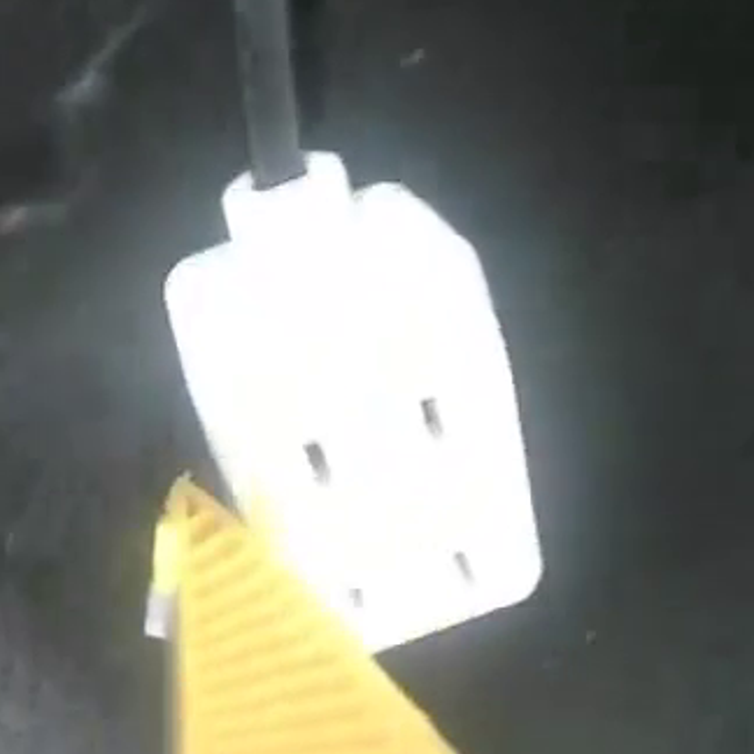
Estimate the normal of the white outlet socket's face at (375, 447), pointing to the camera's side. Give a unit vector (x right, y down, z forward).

[0.33, 0.45, -0.83]

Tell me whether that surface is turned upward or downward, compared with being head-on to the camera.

down

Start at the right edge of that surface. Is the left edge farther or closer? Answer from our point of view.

closer

